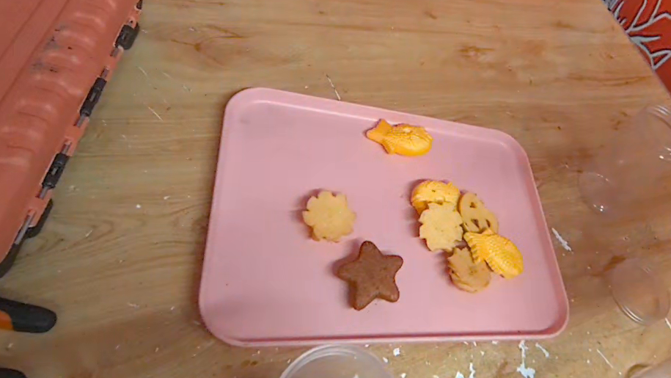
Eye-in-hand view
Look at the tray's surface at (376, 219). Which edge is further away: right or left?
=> right
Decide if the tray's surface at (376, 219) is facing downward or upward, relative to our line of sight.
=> up
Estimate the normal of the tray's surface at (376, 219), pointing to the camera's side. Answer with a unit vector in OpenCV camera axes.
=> (0.23, -0.54, -0.81)
